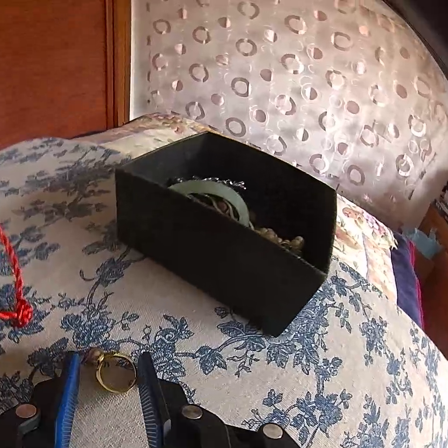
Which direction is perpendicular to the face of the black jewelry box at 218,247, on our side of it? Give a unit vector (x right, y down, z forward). x=-0.41, y=0.43, z=-0.81
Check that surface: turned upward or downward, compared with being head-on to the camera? Down
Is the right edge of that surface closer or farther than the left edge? Closer
